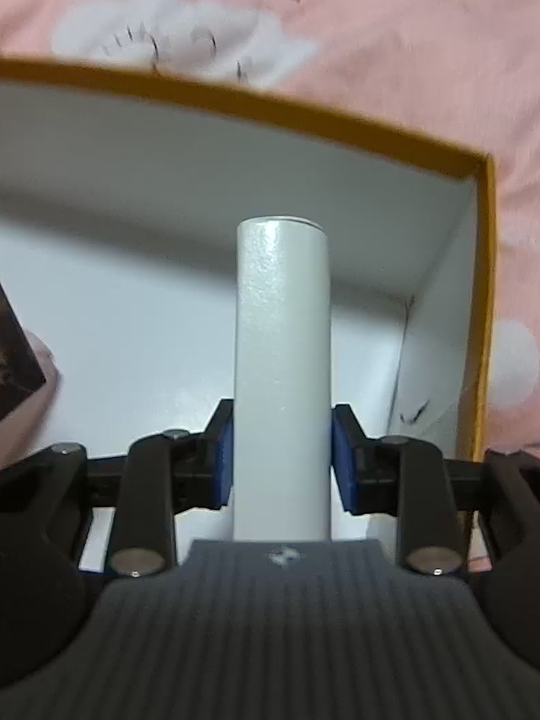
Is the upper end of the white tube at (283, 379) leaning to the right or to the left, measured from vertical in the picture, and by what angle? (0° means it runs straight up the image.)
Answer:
left by 1°
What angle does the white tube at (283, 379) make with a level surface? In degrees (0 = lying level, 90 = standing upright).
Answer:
13°
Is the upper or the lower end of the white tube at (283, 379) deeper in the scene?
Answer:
upper
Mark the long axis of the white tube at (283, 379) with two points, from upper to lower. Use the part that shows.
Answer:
(280, 217) and (287, 541)
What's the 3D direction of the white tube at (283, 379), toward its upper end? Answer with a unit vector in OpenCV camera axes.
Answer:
x=-0.02, y=-0.98, z=0.19
